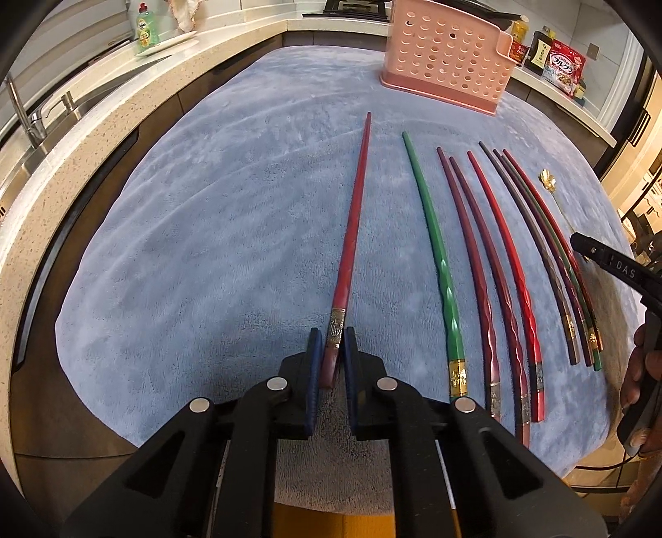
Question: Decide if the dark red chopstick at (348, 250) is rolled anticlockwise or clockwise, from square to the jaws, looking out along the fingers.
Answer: clockwise

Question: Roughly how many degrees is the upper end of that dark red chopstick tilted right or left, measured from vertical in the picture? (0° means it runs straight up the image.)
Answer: right by 9 deg

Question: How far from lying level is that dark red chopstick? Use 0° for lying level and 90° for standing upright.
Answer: 0 deg

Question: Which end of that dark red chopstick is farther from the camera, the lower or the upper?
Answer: upper

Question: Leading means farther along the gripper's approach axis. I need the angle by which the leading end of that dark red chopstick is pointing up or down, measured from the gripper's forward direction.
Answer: up by 47 deg

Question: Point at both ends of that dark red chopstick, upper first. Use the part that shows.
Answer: (369, 111) and (325, 388)

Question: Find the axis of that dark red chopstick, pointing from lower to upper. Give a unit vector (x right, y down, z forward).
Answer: x=0.17, y=-0.87, z=0.46

